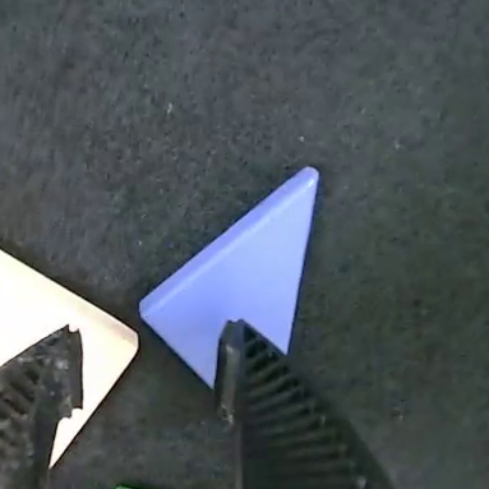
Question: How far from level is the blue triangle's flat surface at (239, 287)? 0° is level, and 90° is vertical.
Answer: 2°

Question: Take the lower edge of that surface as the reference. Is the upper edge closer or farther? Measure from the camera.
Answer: Closer

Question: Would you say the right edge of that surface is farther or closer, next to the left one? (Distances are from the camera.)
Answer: Farther

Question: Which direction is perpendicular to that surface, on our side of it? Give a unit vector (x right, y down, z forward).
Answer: (0.25, 0.31, -0.92)

